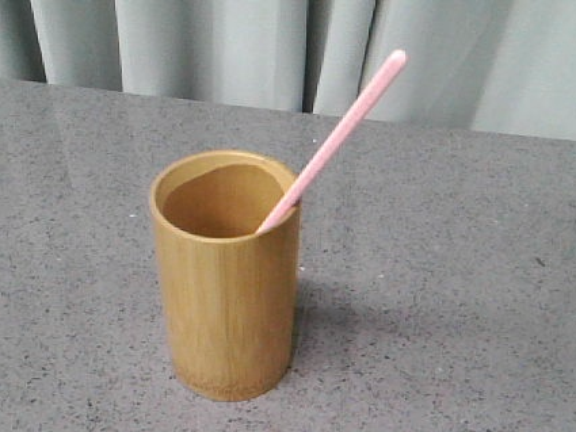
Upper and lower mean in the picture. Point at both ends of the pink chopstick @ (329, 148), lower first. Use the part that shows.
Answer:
(260, 236) and (404, 51)
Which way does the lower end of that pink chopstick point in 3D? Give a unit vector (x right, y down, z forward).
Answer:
[-0.51, 0.64, 0.58]
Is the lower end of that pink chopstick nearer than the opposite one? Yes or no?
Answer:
no
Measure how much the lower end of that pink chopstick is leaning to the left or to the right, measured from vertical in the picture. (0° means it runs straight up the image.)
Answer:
38 degrees left
